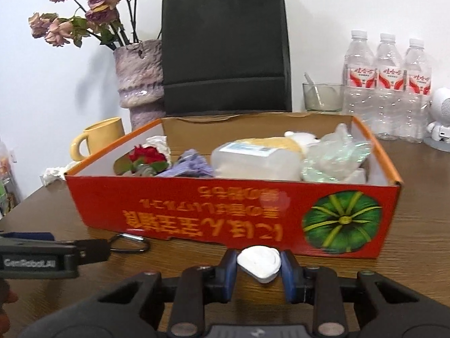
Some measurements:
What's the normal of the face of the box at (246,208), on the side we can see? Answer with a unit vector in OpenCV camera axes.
x=-0.31, y=0.45, z=-0.84
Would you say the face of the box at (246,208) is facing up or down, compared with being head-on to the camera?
down
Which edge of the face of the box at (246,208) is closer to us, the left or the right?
the right edge
